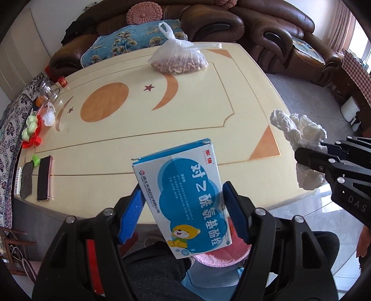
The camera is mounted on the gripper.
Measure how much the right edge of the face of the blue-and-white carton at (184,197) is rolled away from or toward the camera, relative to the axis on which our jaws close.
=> Away from the camera by 2 degrees
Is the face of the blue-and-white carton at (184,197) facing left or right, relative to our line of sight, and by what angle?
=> Right by 2 degrees
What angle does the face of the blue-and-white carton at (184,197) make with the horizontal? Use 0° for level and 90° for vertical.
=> 34 degrees
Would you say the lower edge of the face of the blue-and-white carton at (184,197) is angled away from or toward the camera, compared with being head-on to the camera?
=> Away from the camera
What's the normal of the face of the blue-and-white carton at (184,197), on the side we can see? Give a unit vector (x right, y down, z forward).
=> (0.04, 0.15, -0.99)
